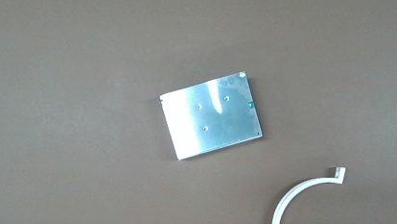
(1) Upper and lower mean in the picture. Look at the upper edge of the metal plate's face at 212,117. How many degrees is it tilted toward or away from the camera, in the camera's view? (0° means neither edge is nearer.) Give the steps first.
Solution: Normal (right, down, forward): (-0.05, -0.08, -1.00)
Result: away by 4°
